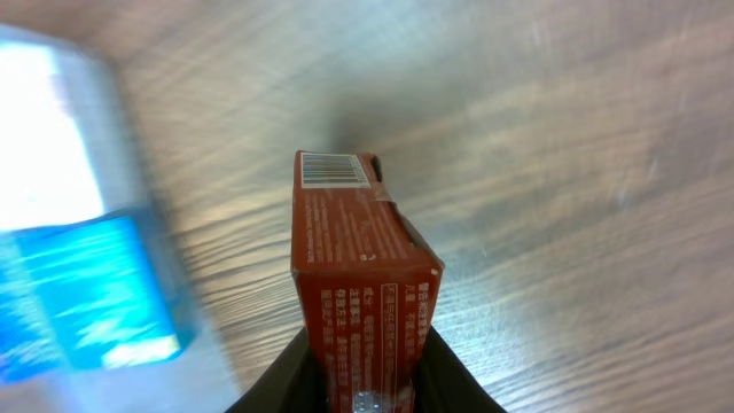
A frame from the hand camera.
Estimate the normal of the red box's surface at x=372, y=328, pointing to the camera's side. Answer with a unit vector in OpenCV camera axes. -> (0.06, 0.39, -0.92)
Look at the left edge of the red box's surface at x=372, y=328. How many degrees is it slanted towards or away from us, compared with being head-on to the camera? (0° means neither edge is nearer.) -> Towards by 5°
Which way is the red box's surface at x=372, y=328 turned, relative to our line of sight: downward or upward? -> Down
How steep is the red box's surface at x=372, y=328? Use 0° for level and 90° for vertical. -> 9°
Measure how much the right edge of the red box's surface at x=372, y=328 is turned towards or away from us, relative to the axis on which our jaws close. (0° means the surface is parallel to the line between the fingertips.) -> Away by 3°
